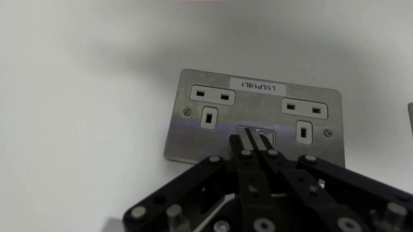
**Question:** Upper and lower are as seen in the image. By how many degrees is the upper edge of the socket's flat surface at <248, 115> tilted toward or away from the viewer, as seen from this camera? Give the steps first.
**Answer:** Normal (right, down, forward): x=0.01, y=-0.35, z=-0.94
Result: Away from the viewer by 21 degrees.

